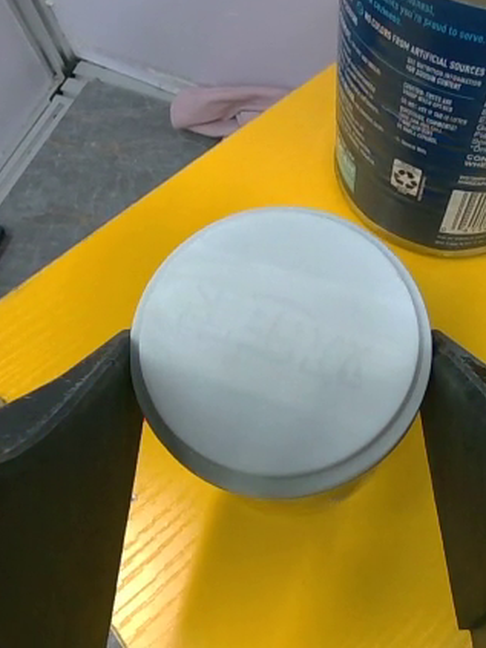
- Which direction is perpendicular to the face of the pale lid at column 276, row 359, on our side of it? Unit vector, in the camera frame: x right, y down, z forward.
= [-0.13, -0.34, -0.93]
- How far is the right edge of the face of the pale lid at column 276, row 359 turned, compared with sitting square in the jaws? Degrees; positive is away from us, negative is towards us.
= -4
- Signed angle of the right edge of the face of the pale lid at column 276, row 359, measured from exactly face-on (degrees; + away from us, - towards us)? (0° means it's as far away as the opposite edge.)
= -5
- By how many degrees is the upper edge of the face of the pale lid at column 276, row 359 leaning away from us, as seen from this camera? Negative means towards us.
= 17
